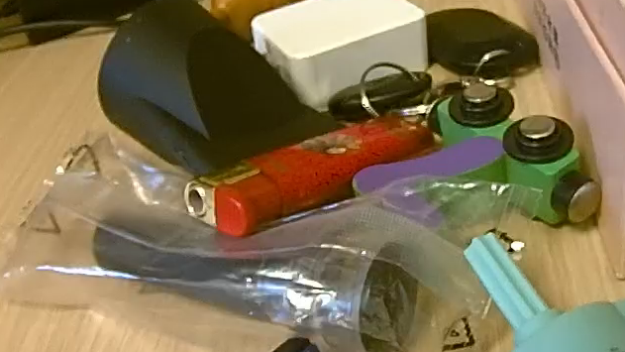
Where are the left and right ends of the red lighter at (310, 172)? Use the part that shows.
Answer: (193, 224) and (429, 122)
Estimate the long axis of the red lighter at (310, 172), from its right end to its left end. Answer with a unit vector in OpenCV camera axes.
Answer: x=-0.76, y=0.33, z=-0.56
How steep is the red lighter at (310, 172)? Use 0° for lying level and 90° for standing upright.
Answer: 11°
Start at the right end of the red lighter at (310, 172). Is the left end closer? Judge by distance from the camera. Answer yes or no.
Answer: yes
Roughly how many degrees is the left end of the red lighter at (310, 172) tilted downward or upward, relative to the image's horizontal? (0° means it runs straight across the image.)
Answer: 24° down
